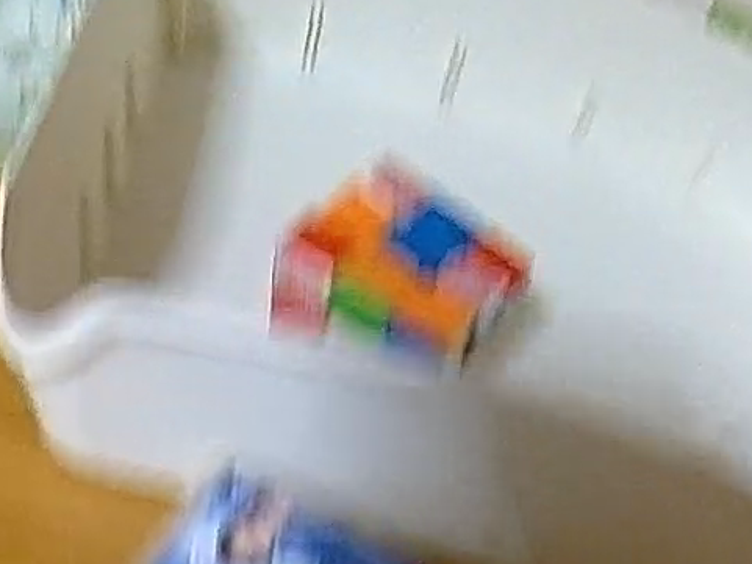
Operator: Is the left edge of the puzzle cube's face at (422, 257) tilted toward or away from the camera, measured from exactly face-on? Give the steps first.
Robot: Normal (right, down, forward): [0.21, -0.68, -0.71]
Result: Toward the camera
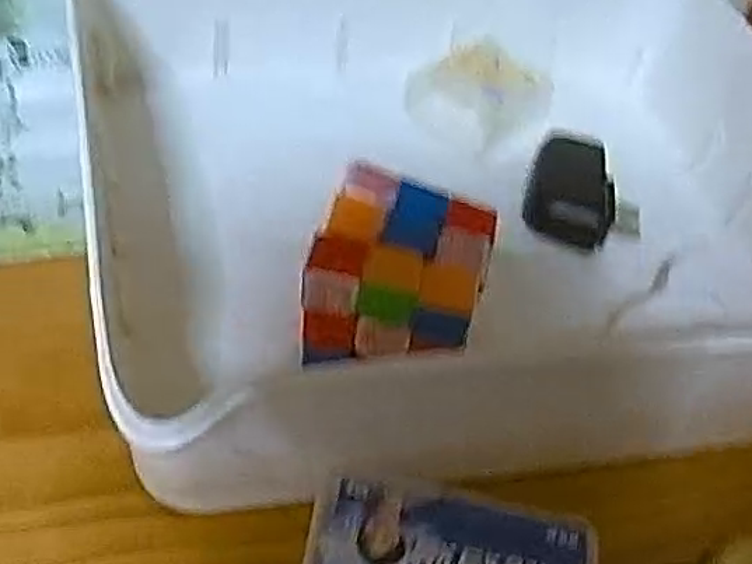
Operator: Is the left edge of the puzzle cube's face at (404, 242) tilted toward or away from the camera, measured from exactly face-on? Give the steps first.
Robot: Normal (right, down, forward): [0.19, -0.64, -0.75]
Result: Toward the camera
